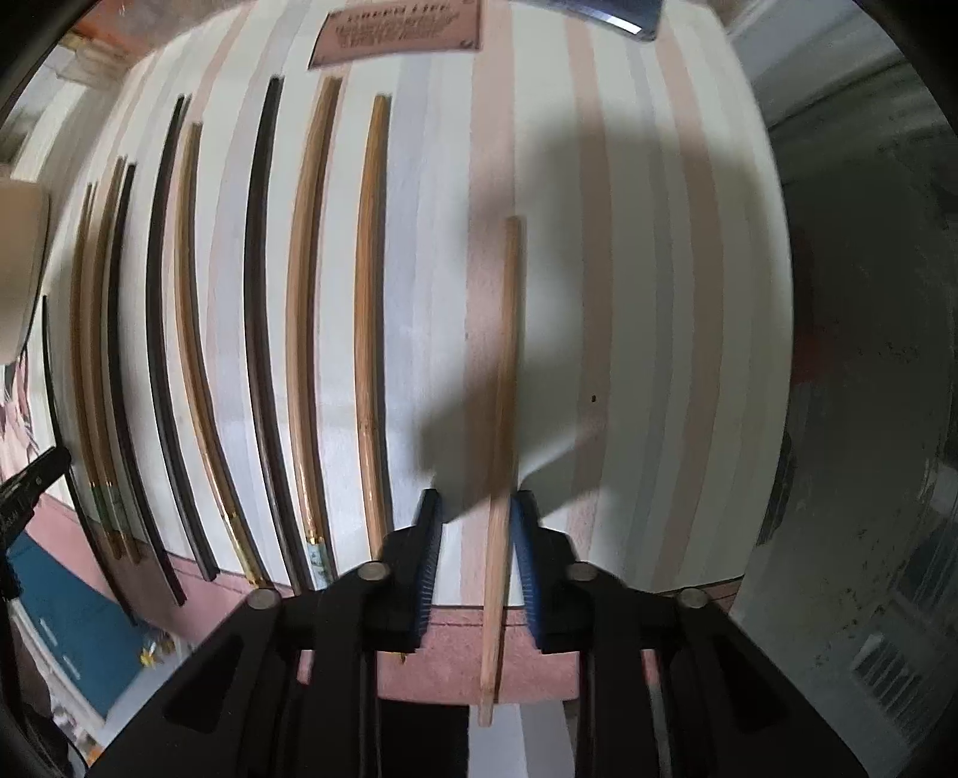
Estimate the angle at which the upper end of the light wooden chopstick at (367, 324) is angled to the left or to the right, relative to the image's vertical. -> 0°.
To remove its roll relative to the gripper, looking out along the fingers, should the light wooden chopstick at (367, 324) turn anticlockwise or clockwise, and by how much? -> 0°.
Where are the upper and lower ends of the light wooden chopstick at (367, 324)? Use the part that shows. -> (384, 94) and (381, 557)
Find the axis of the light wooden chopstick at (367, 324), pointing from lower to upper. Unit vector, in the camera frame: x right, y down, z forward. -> x=0.00, y=-0.99, z=-0.11
